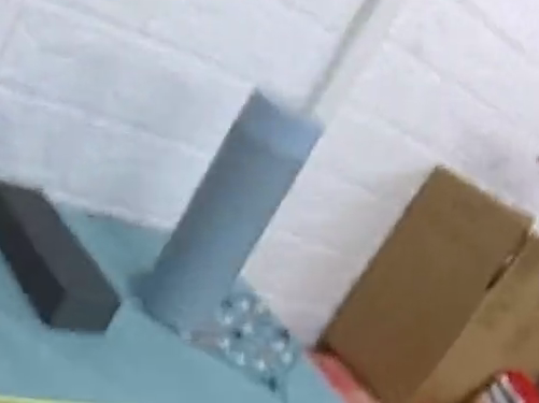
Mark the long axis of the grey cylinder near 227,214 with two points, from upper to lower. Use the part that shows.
289,105 and 165,324

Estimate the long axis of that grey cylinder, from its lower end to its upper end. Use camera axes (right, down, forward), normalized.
x=0.49, y=-0.84, z=-0.21

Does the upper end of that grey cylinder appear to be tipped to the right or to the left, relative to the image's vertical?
to the right

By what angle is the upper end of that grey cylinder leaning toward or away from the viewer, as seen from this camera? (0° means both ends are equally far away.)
toward the viewer by 15°

